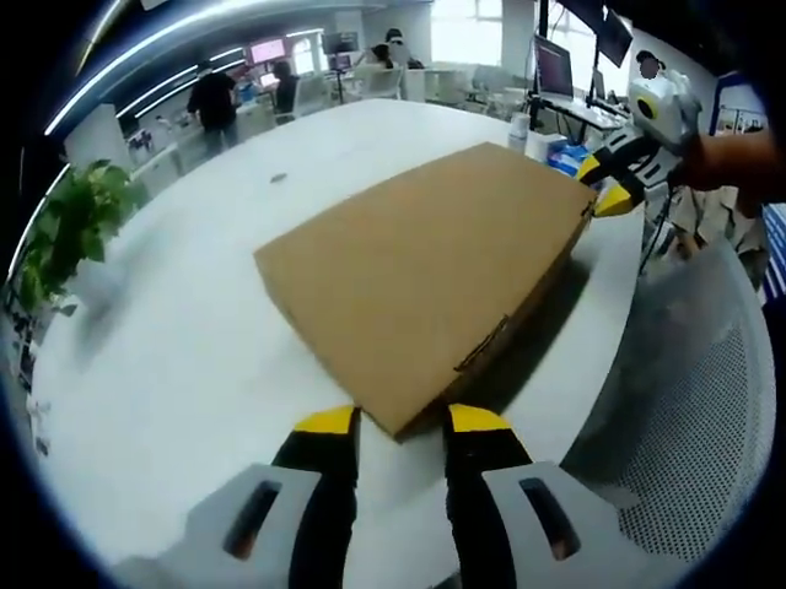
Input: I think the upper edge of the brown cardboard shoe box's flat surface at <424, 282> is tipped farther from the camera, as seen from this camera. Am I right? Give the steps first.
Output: Normal (right, down, forward): x=-0.09, y=-0.58, z=-0.81
Result: yes
